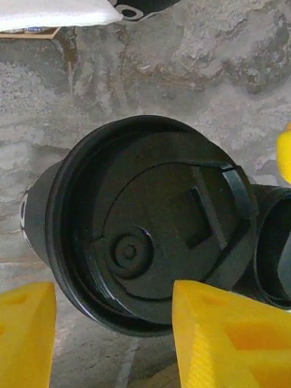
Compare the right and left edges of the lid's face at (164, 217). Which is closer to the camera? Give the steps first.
Normal (right, down, forward): (0.52, 0.01, -0.86)
Result: Left.
